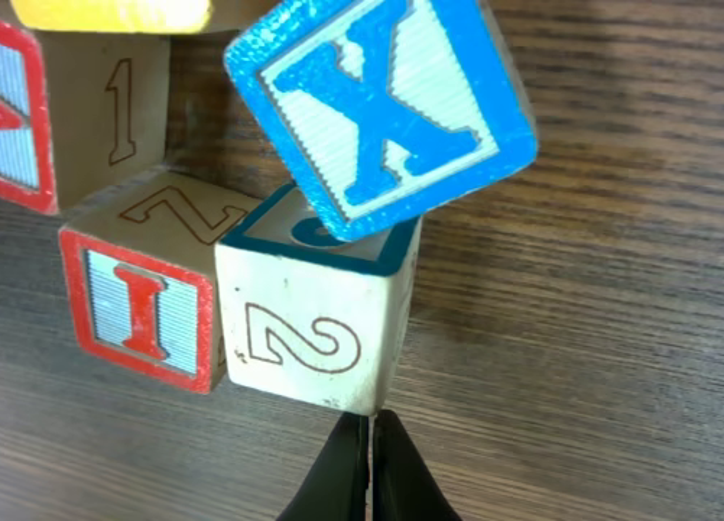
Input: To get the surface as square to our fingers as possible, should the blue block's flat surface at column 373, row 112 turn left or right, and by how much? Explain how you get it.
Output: Normal (right, down, forward): [-0.26, 0.48, -0.84]
Fingers: [0.02, -0.42, 0.91]
Result: turn it 14 deg right
